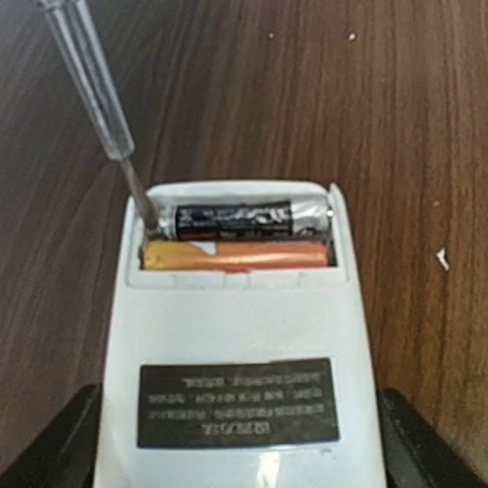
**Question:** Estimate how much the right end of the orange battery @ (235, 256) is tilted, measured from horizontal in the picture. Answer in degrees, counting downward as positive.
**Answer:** 1

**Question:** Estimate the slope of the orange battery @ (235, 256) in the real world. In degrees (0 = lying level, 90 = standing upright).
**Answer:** 23 deg.

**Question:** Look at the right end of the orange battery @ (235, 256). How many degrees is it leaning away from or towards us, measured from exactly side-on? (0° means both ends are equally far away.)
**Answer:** 5 deg towards us.

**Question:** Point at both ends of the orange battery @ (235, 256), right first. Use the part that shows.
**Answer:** (328, 256) and (143, 254)

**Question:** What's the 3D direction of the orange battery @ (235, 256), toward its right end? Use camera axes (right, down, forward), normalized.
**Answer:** (1.00, 0.01, -0.06)

